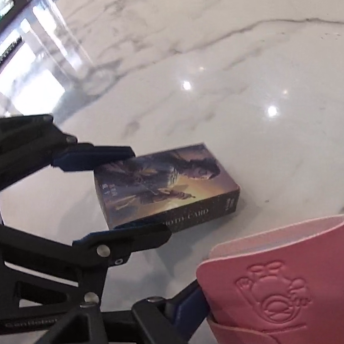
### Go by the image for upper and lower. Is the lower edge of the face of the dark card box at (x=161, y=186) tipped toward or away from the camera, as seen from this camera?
Toward

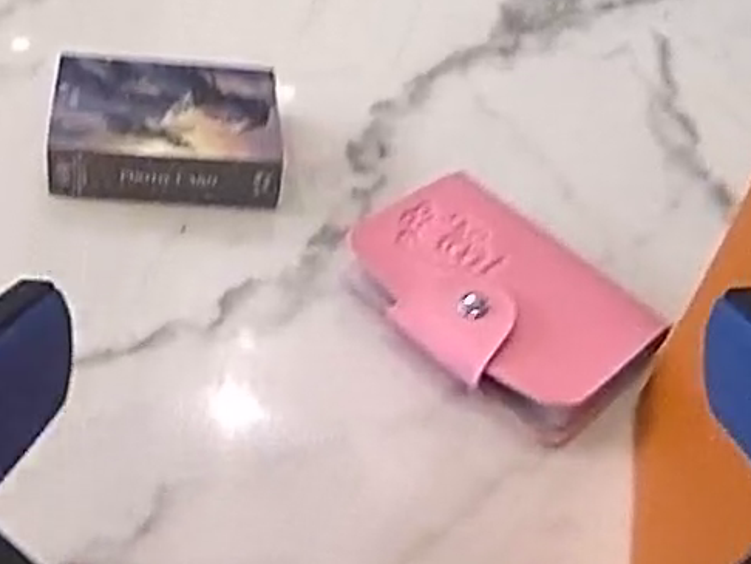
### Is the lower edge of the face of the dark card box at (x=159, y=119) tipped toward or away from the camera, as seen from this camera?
Toward

